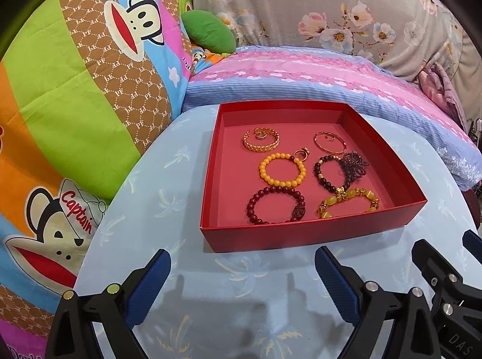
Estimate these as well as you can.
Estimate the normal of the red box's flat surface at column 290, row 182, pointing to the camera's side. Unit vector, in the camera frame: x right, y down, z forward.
x=-0.09, y=-0.70, z=-0.71
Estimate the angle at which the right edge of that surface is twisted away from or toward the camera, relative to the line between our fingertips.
toward the camera by 6 degrees
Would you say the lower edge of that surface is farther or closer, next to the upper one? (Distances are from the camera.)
closer
